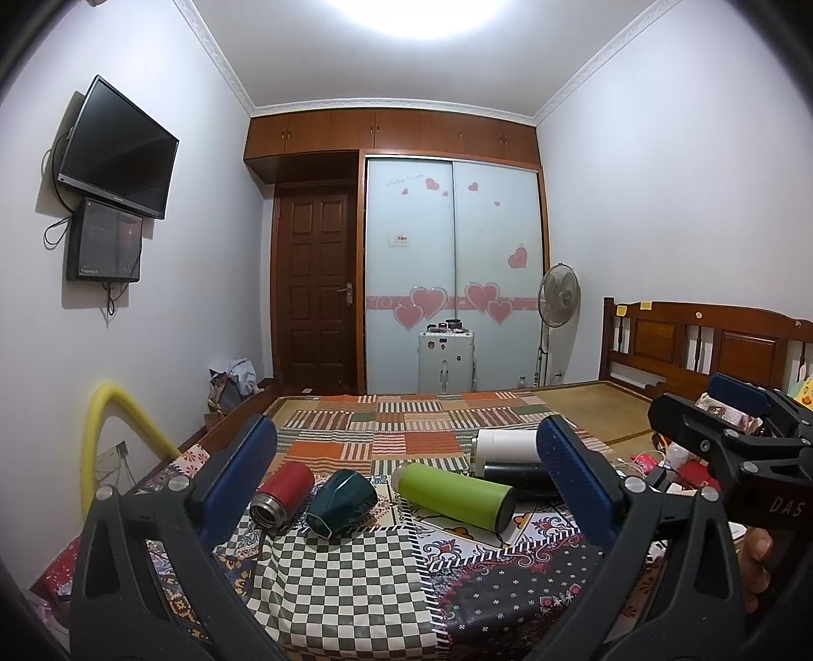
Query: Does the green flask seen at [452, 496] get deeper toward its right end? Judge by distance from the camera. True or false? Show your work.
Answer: Ends: right [512, 517]; left [393, 471]
Axis, left to right (right, down, forward): x=0.75, y=0.05, z=-0.66
Result: False
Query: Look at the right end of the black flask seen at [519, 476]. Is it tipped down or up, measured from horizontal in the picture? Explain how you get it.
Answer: Ends: right [556, 481]; left [482, 469]
Result: Down
